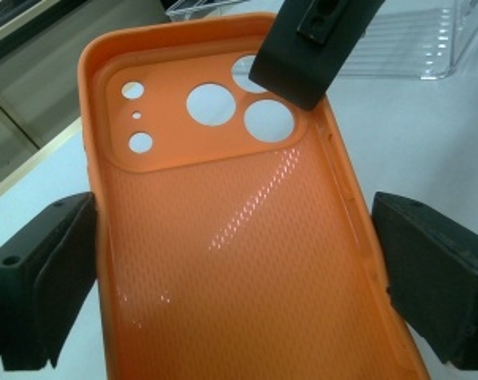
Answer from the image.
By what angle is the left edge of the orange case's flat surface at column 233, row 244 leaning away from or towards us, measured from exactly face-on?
6 degrees towards
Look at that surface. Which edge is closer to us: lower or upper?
Lower
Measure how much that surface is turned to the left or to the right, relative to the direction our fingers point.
0 degrees
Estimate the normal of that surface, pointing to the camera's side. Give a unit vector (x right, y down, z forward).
x=0.11, y=-0.35, z=-0.93
